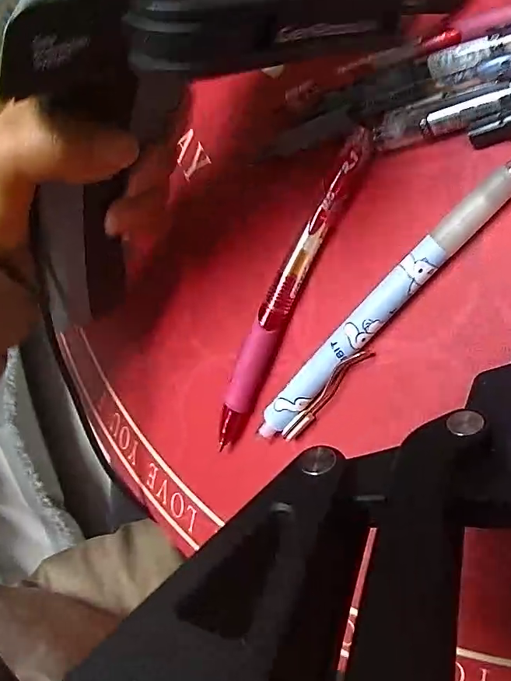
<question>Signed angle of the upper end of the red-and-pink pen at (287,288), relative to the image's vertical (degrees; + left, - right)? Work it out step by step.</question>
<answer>Ends: upper (373,134); lower (221,450)
Result: -26</answer>
